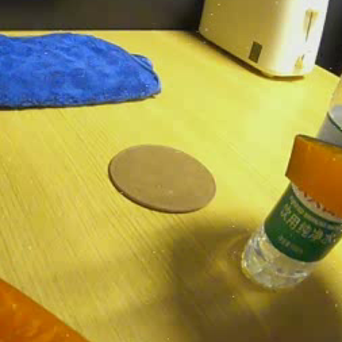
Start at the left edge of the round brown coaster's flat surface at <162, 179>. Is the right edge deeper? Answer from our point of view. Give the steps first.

Normal (right, down, forward): (0.32, -0.78, -0.55)
Result: Yep.

